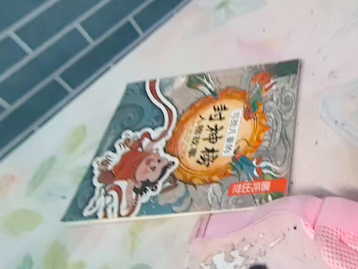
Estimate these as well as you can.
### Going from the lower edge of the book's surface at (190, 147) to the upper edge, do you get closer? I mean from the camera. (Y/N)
N

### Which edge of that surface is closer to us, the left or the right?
Right

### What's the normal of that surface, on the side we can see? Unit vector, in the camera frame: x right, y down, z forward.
x=-0.47, y=-0.55, z=-0.69

